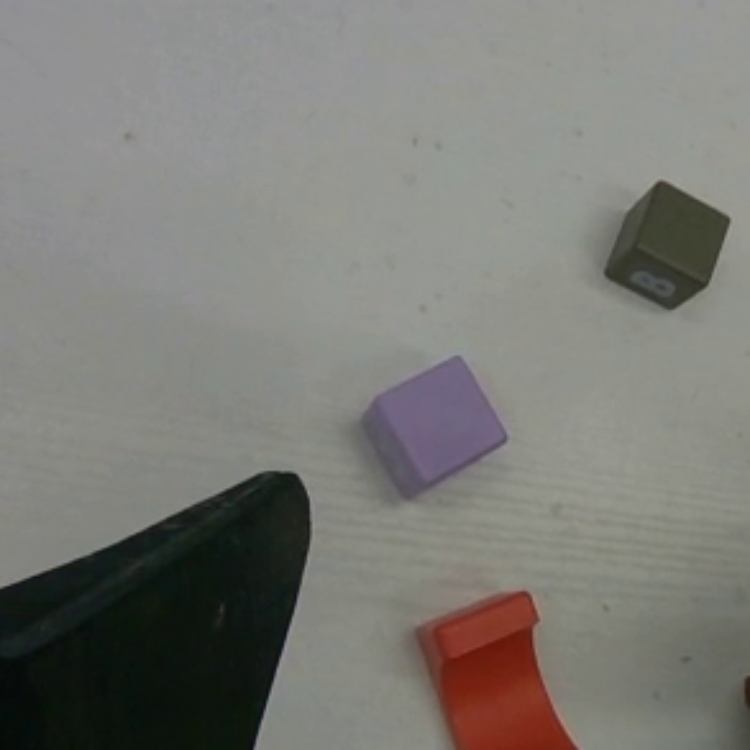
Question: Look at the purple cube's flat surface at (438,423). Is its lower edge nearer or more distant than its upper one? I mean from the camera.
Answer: nearer

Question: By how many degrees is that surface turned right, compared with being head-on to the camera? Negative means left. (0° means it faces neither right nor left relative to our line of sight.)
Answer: 11

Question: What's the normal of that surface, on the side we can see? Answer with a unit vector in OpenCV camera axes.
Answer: [0.12, -0.25, -0.96]

